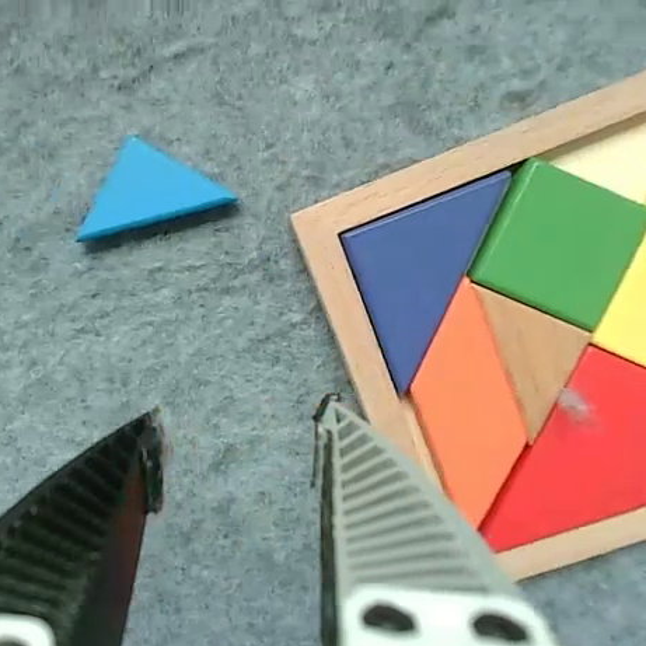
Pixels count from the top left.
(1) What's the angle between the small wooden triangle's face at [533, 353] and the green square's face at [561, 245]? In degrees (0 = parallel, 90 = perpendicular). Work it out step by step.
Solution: Normal (right, down, forward): x=0.11, y=0.12, z=-0.99
Other normal: x=0.13, y=0.10, z=-0.99
Result: 1 deg
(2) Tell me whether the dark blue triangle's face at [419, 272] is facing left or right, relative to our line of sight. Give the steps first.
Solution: Normal (right, down, forward): x=0.11, y=0.10, z=-0.99
Result: Right
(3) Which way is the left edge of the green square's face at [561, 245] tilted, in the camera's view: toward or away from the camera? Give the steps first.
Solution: Normal (right, down, forward): x=0.13, y=0.10, z=-0.99
Result: Toward the camera
